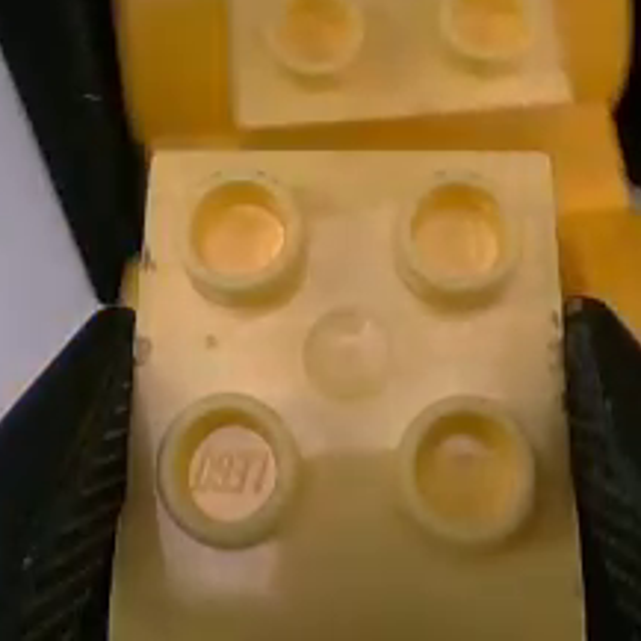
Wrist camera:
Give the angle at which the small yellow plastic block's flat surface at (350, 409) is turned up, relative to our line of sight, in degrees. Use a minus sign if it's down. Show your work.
Normal (right, down, forward): [-0.03, -0.16, -0.99]
Result: 5
